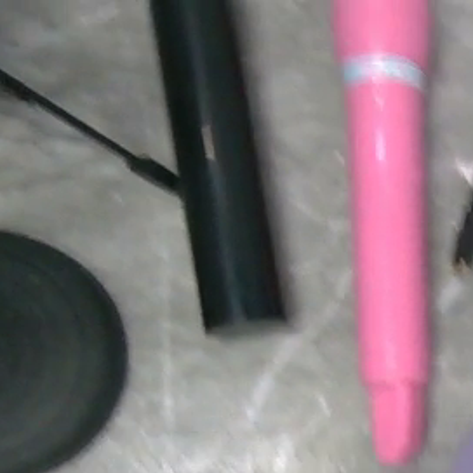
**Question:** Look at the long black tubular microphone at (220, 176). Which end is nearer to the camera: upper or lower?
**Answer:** Lower.

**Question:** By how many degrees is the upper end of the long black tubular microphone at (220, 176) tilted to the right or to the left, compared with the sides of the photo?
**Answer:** Left by 11°.

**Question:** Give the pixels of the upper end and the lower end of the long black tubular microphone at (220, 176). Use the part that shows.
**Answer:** (187, 0) and (249, 331)

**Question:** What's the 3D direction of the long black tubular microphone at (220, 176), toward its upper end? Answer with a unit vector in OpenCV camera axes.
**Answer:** [-0.14, -0.96, 0.25]

